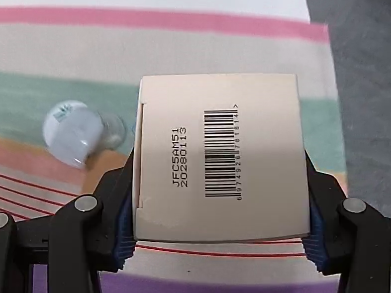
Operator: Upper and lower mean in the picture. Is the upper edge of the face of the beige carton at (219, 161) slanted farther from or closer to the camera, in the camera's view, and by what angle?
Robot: 8 degrees farther from the camera
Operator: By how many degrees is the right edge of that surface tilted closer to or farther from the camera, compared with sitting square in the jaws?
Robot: 1 degree closer to the camera
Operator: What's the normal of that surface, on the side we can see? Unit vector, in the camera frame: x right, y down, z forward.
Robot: (-0.07, -0.18, -0.98)
